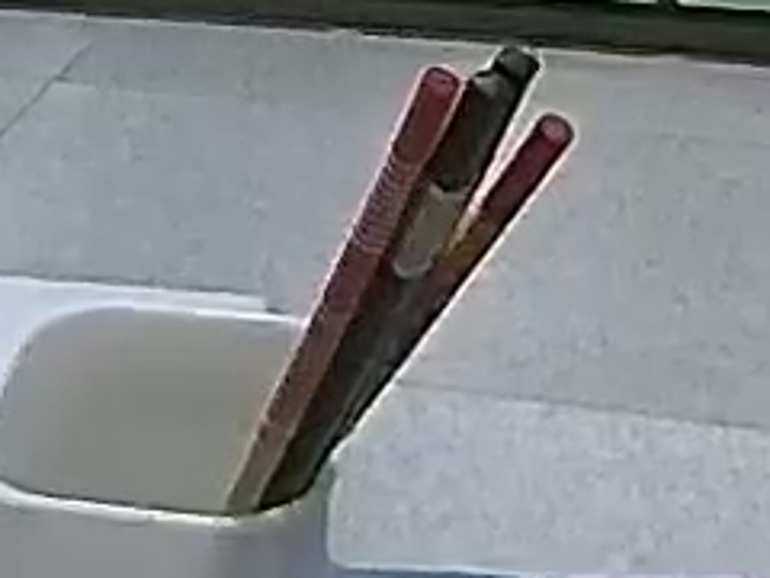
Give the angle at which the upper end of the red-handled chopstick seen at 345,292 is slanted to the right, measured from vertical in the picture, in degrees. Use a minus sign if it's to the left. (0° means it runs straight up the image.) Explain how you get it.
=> Ends: upper 451,70; lower 234,511
Result: 26
